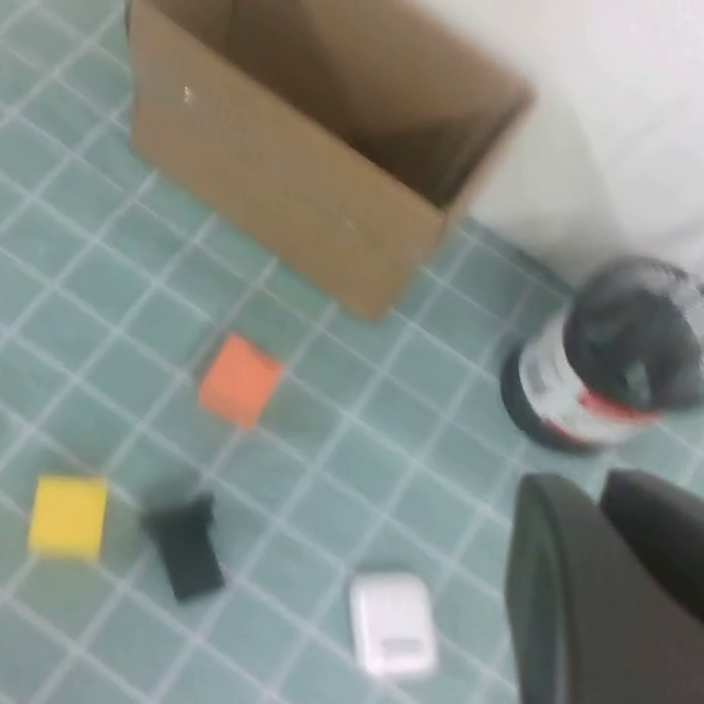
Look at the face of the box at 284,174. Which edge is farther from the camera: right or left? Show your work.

Normal (right, down, forward): x=-0.54, y=0.73, z=-0.42
Result: The left edge.

